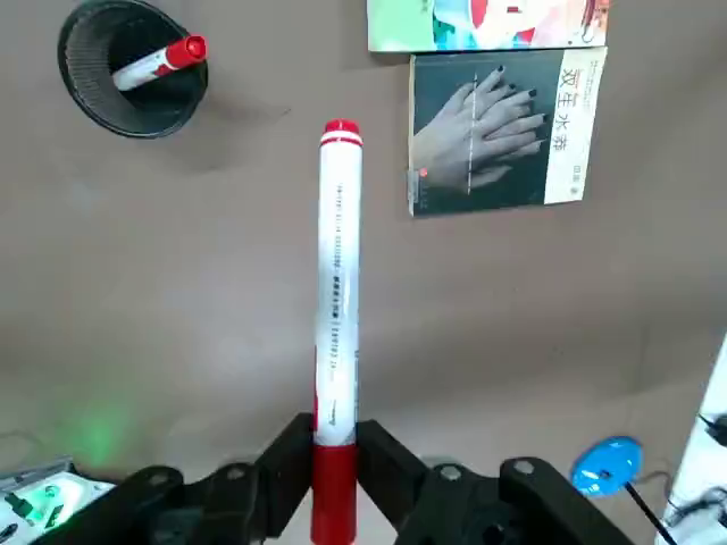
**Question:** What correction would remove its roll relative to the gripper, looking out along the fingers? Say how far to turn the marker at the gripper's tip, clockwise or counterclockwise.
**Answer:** turn it 2 degrees counterclockwise

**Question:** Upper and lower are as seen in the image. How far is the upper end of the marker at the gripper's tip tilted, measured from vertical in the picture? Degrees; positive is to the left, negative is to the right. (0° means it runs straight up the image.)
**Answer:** -2

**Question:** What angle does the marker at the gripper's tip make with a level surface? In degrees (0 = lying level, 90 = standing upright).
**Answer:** 30 degrees

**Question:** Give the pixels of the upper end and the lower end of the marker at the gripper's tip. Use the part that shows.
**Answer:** (343, 119) and (331, 544)

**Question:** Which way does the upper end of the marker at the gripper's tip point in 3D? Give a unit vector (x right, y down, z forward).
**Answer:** [0.02, -1.00, 0.08]

